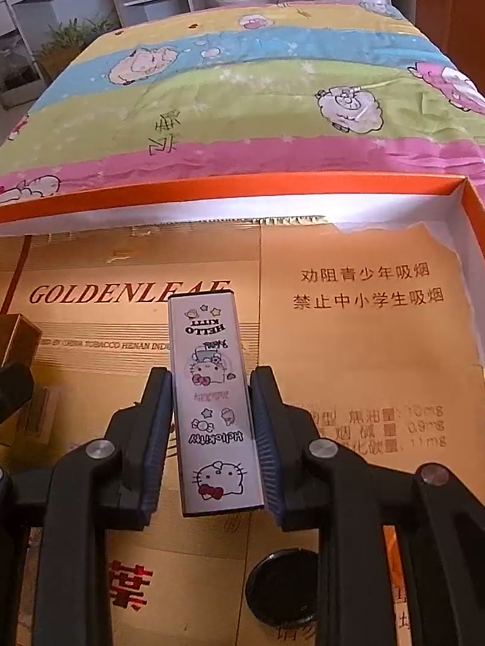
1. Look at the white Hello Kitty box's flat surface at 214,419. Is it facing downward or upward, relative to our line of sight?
up
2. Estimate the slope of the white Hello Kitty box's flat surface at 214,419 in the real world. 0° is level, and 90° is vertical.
7°
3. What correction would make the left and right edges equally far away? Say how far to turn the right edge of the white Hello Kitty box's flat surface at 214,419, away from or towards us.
turn it 4° away from us
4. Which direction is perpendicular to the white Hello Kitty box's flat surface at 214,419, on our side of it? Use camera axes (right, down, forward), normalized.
[0.00, -0.49, -0.87]
